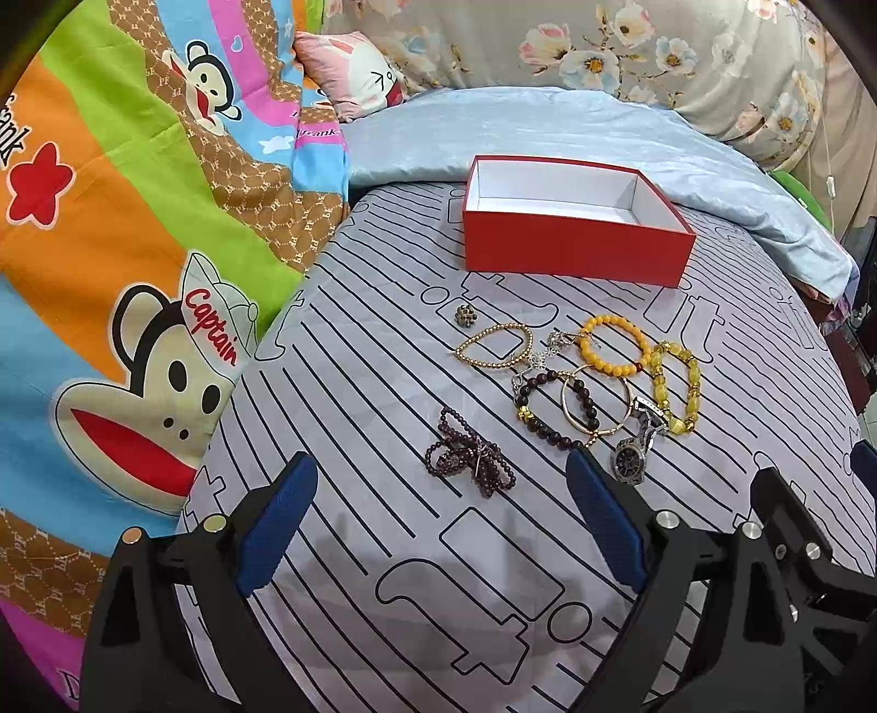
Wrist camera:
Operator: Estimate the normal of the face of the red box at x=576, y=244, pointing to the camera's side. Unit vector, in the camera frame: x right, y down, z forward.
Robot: (-0.16, 0.78, -0.60)
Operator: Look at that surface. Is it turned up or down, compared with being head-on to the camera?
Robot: Down
